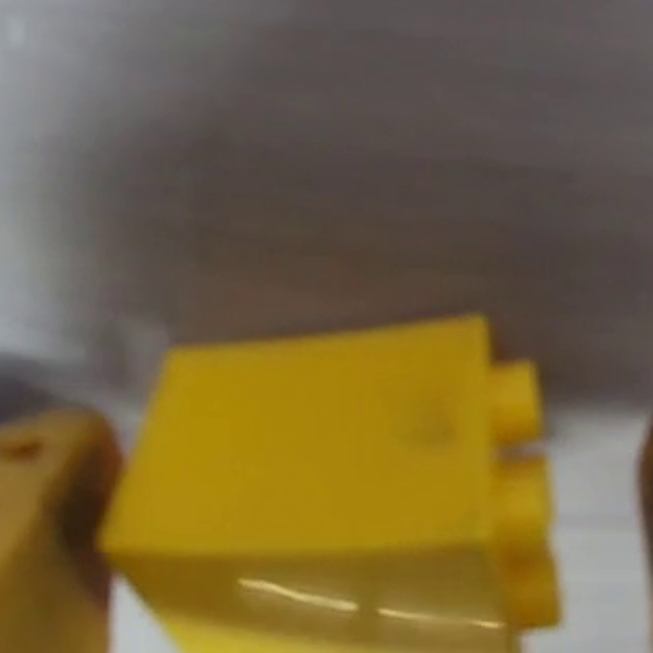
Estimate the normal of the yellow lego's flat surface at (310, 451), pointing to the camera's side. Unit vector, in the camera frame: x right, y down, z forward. x=-0.23, y=-0.77, z=-0.60
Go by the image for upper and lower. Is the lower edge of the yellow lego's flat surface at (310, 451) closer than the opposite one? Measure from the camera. yes
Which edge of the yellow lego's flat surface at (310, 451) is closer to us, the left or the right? right
